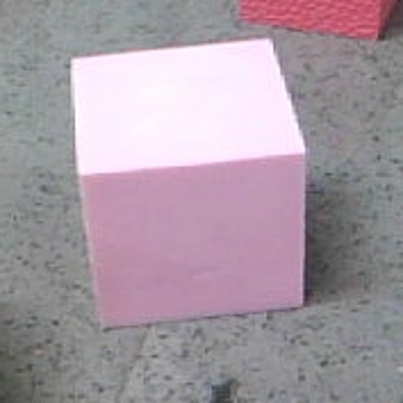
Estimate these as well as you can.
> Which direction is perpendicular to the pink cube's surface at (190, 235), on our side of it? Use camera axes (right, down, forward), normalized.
(0.13, 0.63, -0.77)
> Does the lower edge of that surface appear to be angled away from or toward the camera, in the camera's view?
away
